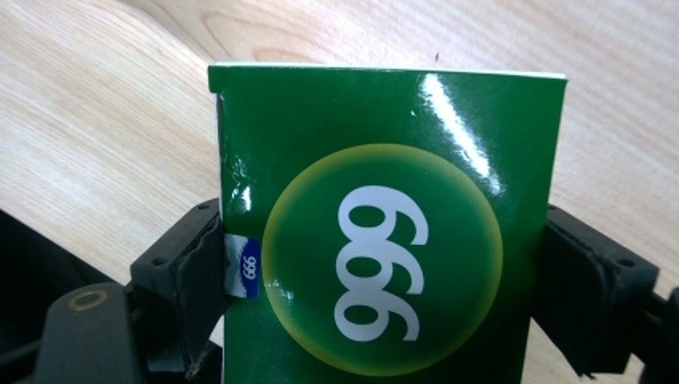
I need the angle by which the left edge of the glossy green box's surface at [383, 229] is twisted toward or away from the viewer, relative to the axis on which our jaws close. 3 deg away
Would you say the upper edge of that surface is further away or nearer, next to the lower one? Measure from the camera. nearer
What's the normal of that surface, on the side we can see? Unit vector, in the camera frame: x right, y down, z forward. (-0.04, 0.16, -0.99)
